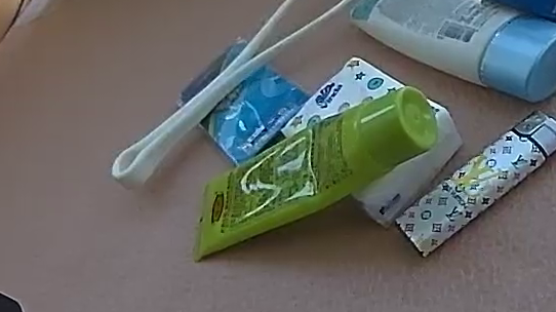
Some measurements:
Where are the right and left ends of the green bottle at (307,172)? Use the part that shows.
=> (432,110) and (185,237)
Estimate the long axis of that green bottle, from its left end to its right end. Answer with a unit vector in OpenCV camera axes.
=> [0.61, -0.33, -0.72]
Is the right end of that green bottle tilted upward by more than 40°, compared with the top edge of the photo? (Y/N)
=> N
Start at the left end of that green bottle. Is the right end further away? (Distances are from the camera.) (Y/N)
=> N
